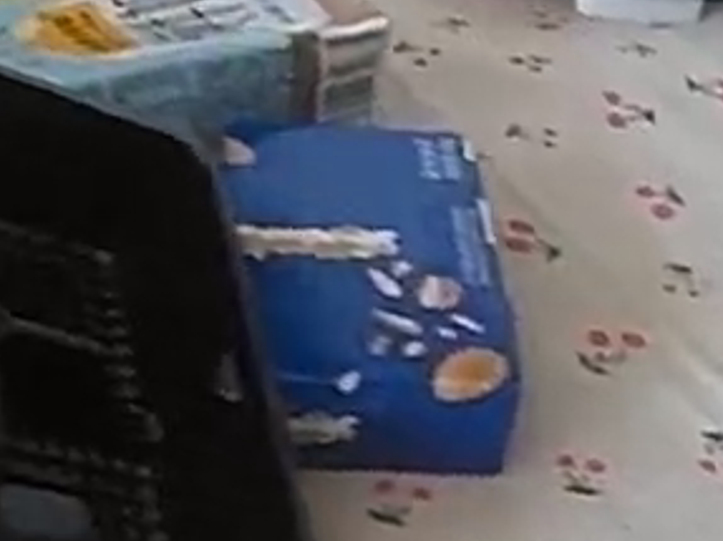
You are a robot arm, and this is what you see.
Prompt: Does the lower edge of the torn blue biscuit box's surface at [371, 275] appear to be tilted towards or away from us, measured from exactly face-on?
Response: towards us

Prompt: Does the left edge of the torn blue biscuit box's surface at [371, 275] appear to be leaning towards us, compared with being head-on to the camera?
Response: yes

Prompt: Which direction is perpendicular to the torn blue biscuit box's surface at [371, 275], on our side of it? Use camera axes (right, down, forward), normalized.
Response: x=0.10, y=-0.79, z=-0.60

